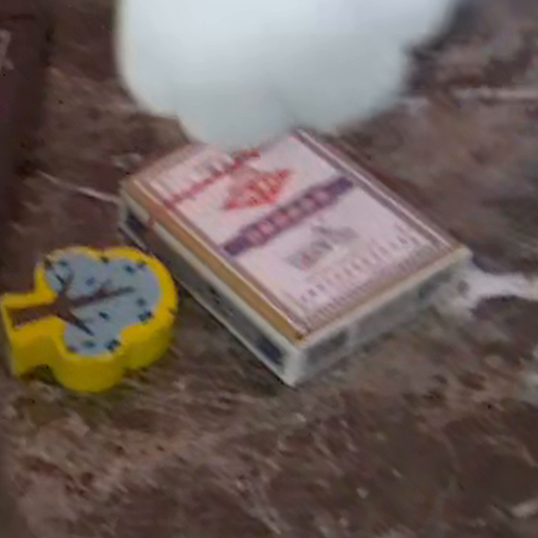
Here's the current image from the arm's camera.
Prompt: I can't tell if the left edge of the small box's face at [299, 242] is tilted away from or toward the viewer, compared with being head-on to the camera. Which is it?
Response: toward the viewer

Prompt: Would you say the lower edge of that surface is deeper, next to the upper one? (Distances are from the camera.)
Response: no

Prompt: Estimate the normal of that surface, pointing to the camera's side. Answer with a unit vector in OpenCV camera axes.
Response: [0.11, -0.65, -0.75]

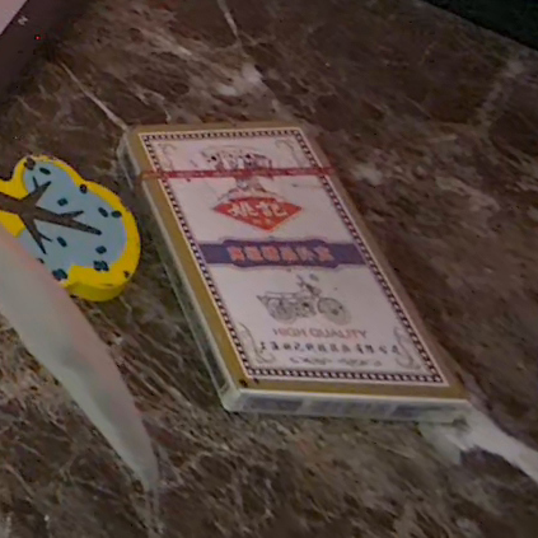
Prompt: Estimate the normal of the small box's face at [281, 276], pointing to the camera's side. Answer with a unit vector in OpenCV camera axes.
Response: [0.27, -0.37, -0.89]

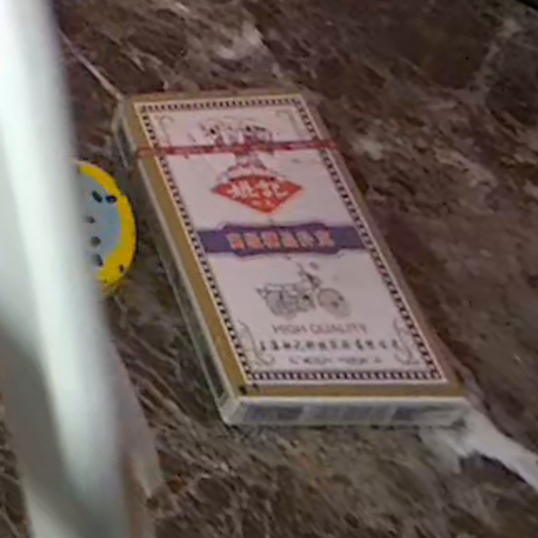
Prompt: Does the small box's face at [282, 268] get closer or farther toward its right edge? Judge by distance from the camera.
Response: farther

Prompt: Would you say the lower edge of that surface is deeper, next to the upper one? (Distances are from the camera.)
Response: no

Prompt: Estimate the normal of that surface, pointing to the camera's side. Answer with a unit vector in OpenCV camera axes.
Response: [0.26, -0.38, -0.89]

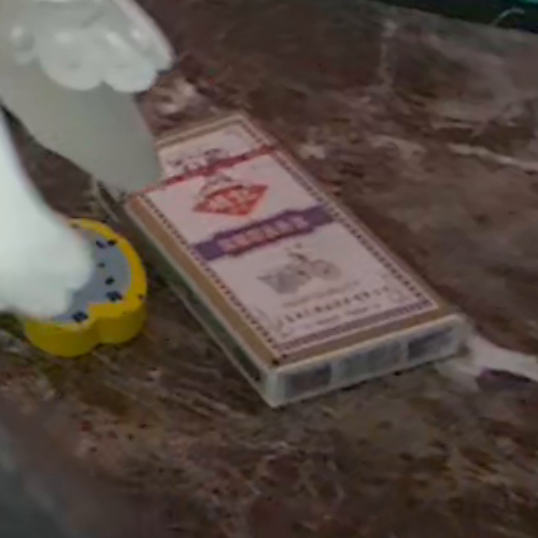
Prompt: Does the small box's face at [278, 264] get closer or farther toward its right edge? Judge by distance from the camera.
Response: farther

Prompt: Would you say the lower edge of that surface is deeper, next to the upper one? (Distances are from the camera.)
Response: no

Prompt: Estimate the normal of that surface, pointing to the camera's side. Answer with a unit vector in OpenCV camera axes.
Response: [0.12, -0.60, -0.79]

